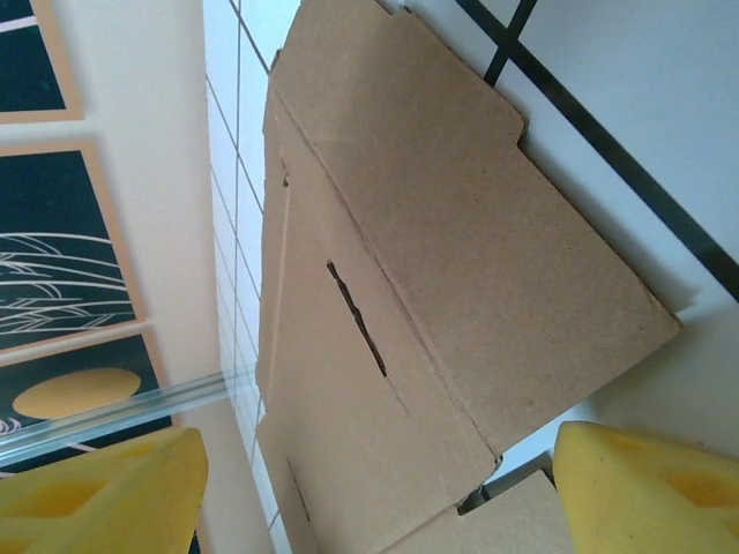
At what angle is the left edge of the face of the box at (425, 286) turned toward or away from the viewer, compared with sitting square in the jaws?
62° away.
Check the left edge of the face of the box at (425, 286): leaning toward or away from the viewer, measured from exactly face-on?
Away.
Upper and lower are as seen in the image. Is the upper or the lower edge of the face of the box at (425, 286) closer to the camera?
Upper.
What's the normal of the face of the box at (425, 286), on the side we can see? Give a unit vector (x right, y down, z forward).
x=-0.89, y=0.21, z=-0.41
